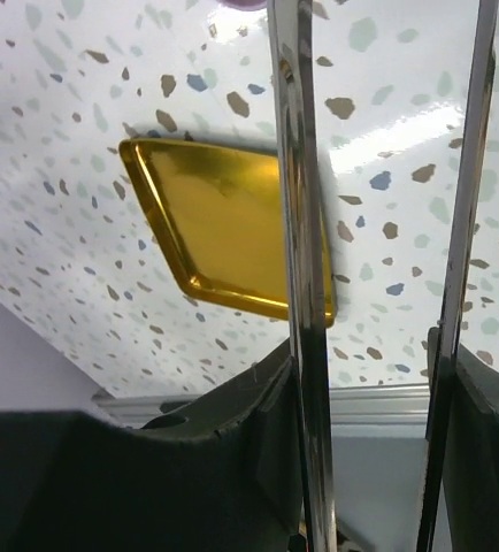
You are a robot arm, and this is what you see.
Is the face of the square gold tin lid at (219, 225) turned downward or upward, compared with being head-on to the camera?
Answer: down
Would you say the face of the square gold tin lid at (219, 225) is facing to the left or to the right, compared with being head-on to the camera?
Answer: left
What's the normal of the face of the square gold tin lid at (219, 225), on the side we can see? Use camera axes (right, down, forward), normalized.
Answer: (-0.49, 0.65, -0.59)
